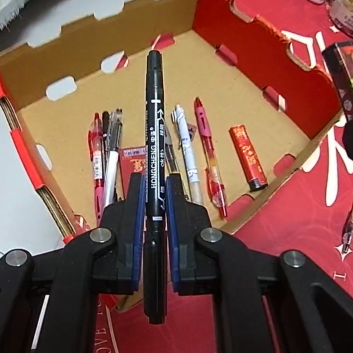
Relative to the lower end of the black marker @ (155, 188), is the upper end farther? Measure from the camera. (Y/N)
Y
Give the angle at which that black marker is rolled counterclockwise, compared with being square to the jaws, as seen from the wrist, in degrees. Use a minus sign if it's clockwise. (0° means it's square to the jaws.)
0
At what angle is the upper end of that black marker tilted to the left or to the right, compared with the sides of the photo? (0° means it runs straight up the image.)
0°
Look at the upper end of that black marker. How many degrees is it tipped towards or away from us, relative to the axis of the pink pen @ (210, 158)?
6° towards
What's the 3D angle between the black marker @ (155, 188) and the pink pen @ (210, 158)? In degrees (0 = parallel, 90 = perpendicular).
8°
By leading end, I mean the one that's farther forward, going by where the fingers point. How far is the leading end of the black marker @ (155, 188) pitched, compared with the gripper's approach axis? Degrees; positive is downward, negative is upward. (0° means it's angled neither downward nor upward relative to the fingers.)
-49
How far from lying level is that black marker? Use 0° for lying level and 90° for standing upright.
9°
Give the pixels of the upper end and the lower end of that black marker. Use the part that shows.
(154, 50) and (156, 323)
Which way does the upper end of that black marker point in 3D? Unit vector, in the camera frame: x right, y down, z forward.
x=-0.03, y=-0.98, z=0.21
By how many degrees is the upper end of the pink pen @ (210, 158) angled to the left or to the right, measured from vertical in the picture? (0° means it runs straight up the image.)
12° left
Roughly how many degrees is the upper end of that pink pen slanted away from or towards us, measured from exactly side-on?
22° away
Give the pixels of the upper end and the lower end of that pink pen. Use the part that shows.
(197, 97) and (222, 218)
